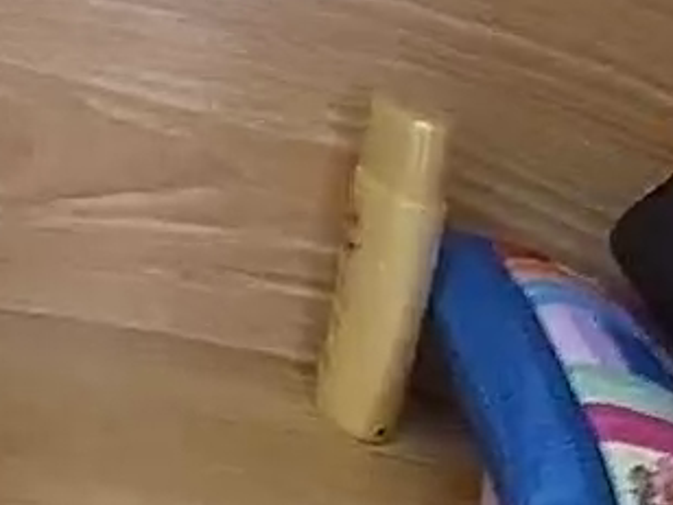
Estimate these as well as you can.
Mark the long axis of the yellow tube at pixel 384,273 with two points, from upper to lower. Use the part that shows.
408,105 and 352,440

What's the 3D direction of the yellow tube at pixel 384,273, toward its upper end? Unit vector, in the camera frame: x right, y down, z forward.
[0.20, -0.94, -0.29]

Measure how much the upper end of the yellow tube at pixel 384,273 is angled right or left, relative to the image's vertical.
9 deg right.

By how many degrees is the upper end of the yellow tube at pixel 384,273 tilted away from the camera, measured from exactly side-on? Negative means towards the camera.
-17

